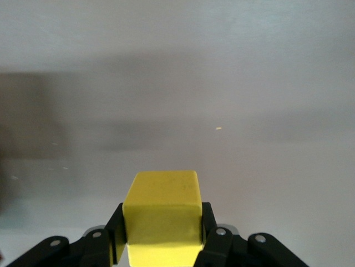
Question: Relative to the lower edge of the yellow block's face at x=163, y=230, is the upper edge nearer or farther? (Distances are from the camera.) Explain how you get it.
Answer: Normal (right, down, forward): (-0.08, 0.19, -0.98)
Result: Nearer.

